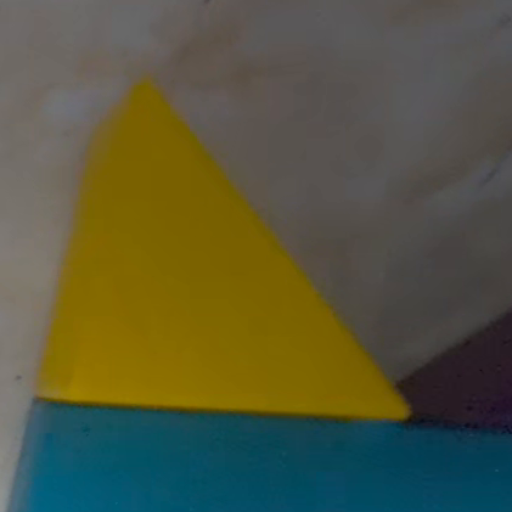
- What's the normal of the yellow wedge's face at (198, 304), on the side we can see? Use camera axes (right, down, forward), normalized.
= (0.28, -0.06, -0.96)
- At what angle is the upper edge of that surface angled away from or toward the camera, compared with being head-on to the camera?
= 2 degrees away
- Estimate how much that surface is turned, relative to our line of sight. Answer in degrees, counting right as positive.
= 14
